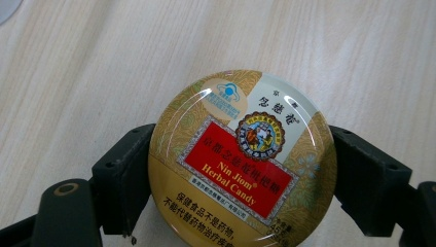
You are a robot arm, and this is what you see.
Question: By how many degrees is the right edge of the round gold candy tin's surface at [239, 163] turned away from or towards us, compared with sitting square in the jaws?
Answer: Towards by 1 degree.

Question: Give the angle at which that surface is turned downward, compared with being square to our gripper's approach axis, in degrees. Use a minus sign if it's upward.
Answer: -21

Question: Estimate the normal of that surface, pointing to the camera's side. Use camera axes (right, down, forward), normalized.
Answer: x=-0.01, y=-0.07, z=-1.00

